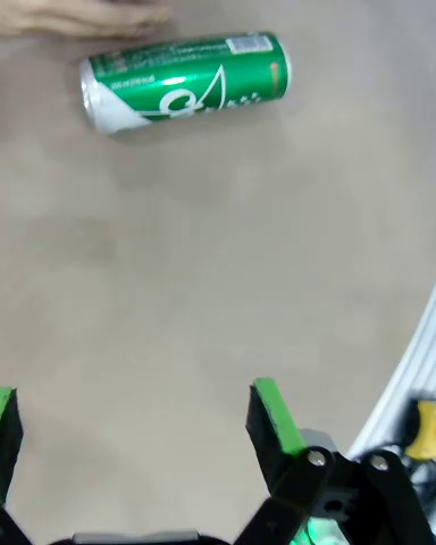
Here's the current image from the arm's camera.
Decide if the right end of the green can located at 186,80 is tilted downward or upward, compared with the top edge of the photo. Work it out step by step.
Ends: right 290,65; left 83,103
Result: Up

